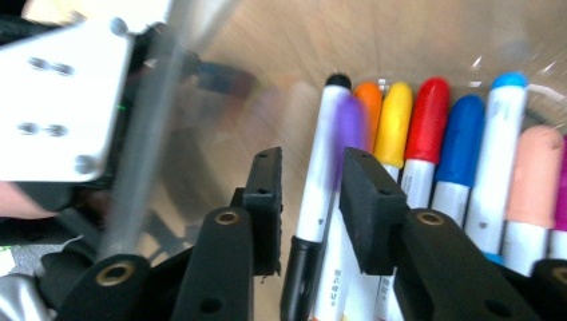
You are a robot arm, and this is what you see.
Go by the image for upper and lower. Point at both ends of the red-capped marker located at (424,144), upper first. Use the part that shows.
(437,78) and (411,208)
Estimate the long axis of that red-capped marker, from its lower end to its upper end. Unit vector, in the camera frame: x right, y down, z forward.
x=0.24, y=-0.97, z=0.08
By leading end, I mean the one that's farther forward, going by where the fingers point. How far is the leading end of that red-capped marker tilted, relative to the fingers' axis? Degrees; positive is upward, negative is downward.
68
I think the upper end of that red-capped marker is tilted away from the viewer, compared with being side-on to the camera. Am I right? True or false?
true
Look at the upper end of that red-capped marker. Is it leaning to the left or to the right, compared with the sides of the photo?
to the right
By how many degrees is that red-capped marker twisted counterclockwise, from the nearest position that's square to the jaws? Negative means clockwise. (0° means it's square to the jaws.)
-15
